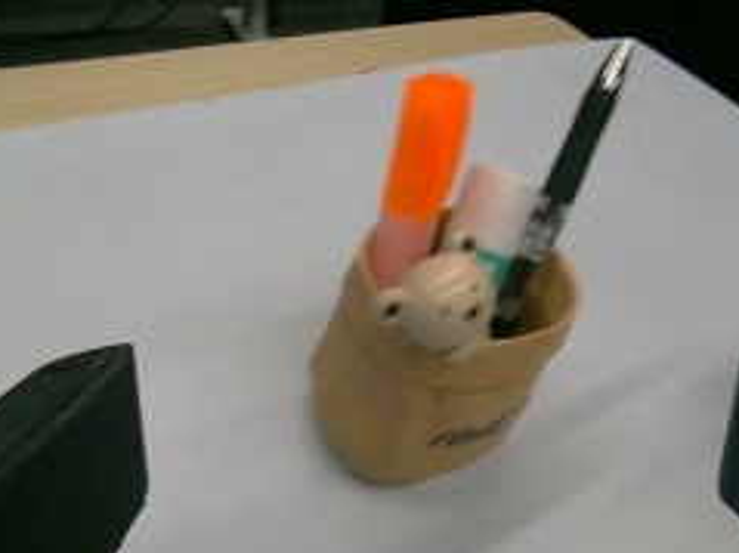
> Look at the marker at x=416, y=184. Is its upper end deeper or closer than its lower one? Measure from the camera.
Closer.
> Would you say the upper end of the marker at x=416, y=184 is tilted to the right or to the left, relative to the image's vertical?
Right.
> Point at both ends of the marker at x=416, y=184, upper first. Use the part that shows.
x=449, y=73 and x=386, y=287
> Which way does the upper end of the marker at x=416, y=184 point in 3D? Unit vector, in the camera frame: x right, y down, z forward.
x=0.24, y=-0.85, z=-0.47
